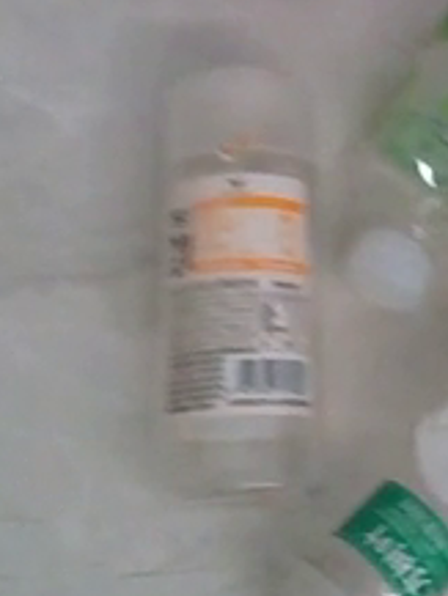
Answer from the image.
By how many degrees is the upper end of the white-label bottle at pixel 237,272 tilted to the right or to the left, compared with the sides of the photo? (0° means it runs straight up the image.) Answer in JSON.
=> {"direction": "none", "degrees": 0}
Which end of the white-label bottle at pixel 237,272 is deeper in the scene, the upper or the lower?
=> upper
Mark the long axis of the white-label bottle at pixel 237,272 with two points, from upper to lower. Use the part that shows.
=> 238,67 and 235,491
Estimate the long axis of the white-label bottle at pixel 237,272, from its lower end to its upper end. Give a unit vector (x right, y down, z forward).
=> x=0.00, y=-0.97, z=0.25
